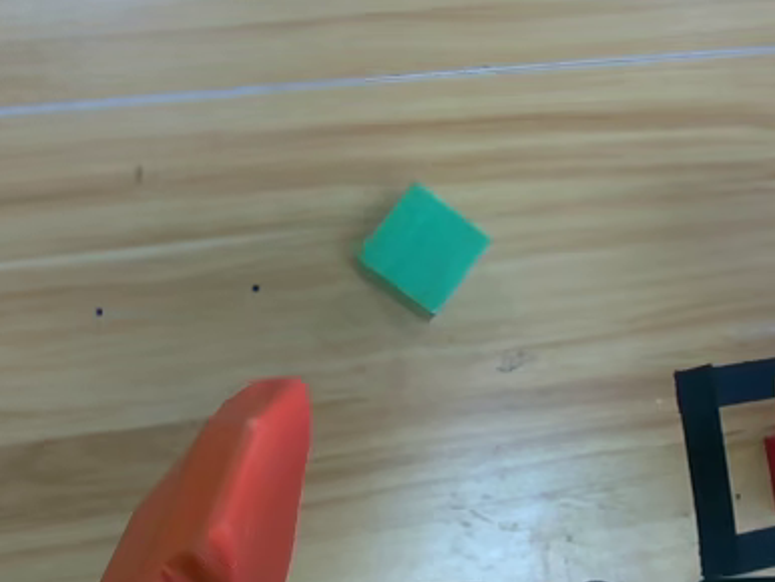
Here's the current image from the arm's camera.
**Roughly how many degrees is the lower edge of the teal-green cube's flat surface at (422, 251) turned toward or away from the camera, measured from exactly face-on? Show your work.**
Normal (right, down, forward): [0.03, -0.13, -0.99]
Result: 10° toward the camera

